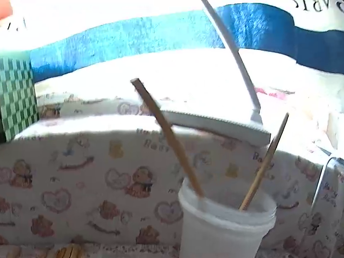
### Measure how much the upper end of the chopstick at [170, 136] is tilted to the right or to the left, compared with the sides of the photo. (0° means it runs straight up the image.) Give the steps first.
Ends: upper [133, 78]; lower [201, 198]
Result: 29 deg to the left

